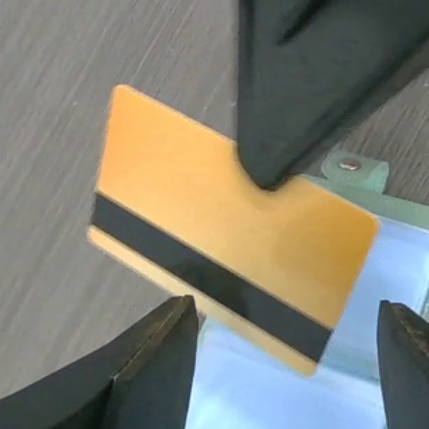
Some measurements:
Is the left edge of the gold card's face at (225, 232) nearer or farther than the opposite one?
Farther
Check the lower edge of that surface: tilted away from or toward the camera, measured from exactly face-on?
Away
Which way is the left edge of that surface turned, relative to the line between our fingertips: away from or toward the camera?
Away
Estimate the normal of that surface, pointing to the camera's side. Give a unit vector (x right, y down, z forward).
(-0.52, 0.23, -0.82)
